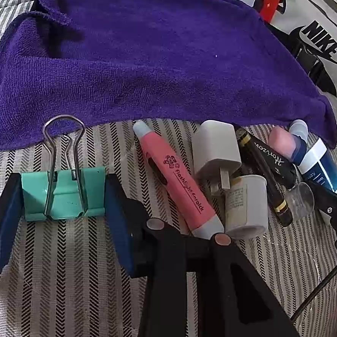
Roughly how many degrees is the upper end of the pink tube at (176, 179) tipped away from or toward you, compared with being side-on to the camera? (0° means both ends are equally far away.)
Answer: 7 degrees away.
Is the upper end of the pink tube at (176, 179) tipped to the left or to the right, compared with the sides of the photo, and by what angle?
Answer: 33 degrees left.
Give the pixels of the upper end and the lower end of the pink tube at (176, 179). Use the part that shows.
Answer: (136, 121) and (213, 239)
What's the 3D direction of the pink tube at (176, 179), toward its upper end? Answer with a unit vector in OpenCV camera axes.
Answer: [-0.57, -0.81, 0.17]
